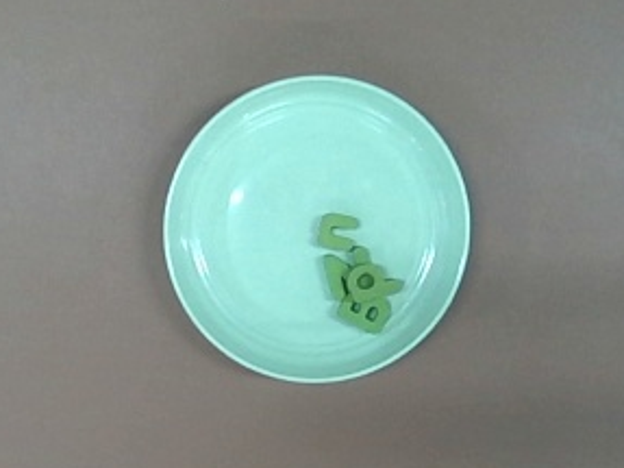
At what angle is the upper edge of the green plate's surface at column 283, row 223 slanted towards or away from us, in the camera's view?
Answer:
towards by 2 deg
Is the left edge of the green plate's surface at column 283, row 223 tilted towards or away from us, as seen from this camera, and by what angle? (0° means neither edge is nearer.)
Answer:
towards by 2 deg
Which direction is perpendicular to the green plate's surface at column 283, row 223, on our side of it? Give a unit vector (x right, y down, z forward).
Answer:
x=0.07, y=0.05, z=-1.00
